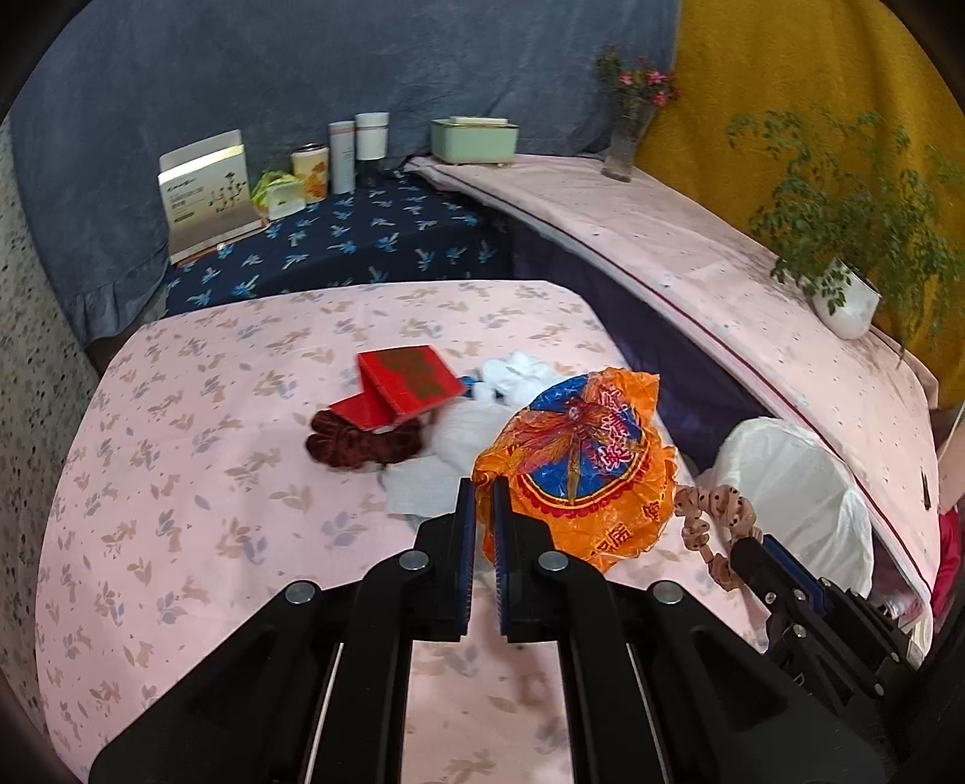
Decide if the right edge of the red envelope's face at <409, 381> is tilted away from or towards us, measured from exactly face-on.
away from us
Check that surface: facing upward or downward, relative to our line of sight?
upward
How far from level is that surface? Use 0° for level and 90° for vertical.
37 degrees
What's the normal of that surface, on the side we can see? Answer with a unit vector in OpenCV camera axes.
[0.65, -0.63, -0.42]
